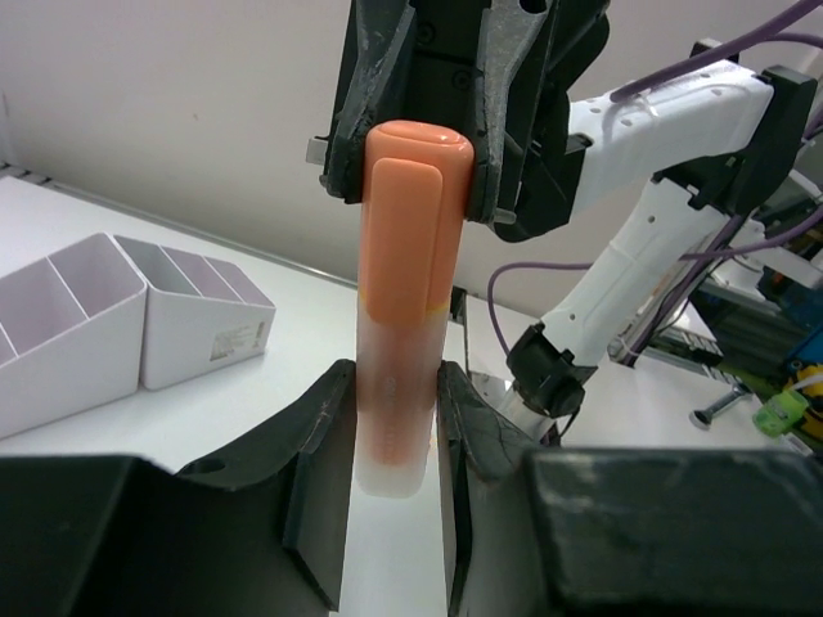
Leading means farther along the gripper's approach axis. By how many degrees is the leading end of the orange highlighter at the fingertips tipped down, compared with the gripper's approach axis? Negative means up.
-74
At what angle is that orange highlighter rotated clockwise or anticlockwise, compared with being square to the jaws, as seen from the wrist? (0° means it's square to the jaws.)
4° clockwise
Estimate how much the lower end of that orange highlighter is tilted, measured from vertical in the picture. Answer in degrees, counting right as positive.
-4
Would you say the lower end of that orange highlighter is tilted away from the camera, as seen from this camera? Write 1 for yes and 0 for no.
1
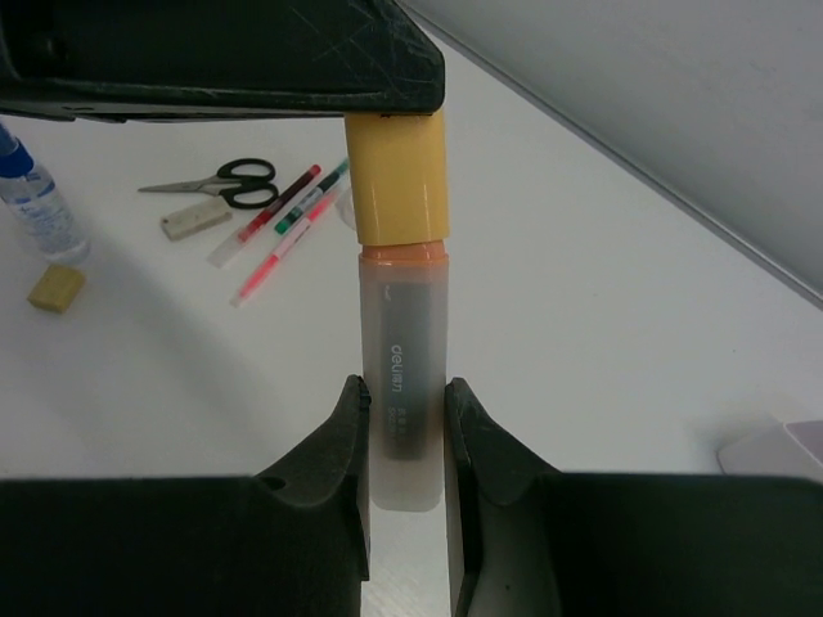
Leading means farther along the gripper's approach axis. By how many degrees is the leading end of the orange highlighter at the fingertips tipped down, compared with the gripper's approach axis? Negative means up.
-57
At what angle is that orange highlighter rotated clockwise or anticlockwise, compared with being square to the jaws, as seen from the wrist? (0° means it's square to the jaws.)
0°
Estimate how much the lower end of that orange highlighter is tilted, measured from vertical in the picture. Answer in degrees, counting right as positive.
1
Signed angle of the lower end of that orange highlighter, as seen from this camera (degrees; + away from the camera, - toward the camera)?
18
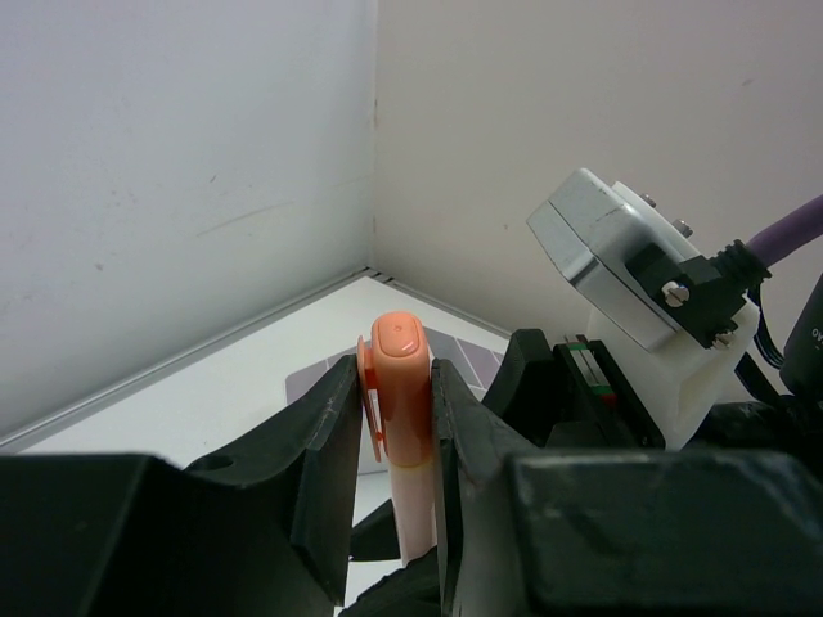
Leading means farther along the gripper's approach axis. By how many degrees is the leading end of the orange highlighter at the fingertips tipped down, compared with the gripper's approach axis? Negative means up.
-73
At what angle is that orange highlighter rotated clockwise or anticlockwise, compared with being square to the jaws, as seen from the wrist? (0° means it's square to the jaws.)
5° anticlockwise
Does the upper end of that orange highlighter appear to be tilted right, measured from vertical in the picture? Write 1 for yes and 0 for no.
0
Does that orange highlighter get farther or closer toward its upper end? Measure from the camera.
Closer
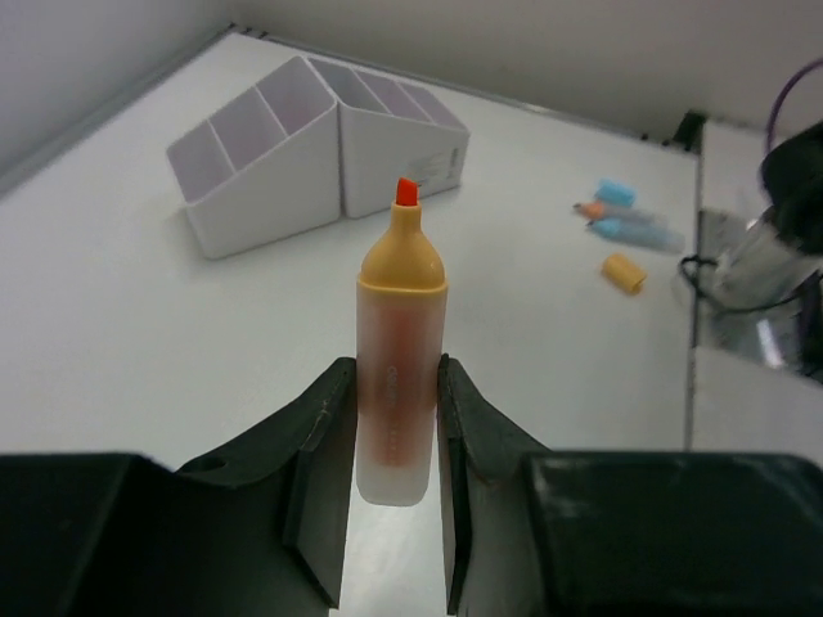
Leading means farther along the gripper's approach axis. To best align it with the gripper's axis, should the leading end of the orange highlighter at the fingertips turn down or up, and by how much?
Turn it 65° down
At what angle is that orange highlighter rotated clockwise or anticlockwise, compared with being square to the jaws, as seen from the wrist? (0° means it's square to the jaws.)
3° clockwise
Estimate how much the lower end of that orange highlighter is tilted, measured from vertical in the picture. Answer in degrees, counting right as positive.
-2
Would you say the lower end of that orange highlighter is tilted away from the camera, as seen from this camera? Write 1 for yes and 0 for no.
1
